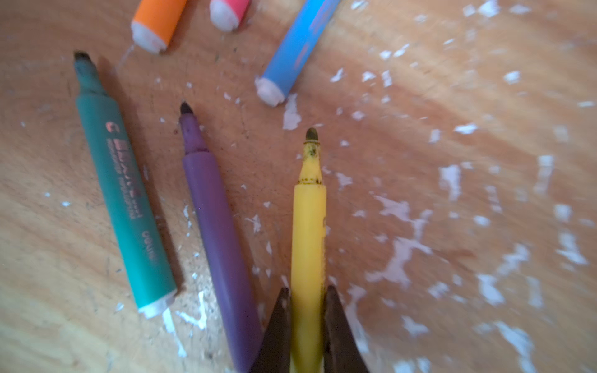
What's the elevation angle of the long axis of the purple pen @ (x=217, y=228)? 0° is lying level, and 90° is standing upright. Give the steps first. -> Ends: upper (x=184, y=102); lower (x=254, y=367)
Axis, lower to upper (right, down, forward): [-0.30, -0.95, 0.04]
Up: [0.05, -0.06, -1.00]
Result: 0 deg
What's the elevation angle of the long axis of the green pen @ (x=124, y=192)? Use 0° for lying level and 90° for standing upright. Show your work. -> Ends: lower (x=162, y=312); upper (x=80, y=51)
Axis, upper to lower (right, down, forward): [0.36, 0.93, -0.04]
Up: [0.05, -0.06, -1.00]
Result: 0 deg
